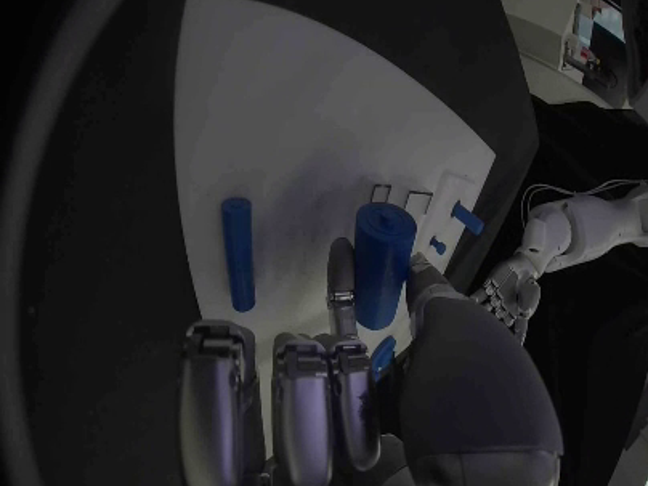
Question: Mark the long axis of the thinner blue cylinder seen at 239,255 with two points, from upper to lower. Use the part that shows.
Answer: 235,197 and 245,311

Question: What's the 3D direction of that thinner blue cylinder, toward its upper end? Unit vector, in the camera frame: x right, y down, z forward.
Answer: [0.12, -0.88, -0.46]

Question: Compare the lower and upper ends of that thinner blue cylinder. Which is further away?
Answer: the lower end

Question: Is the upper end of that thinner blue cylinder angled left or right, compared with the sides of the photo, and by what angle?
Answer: 5 deg left

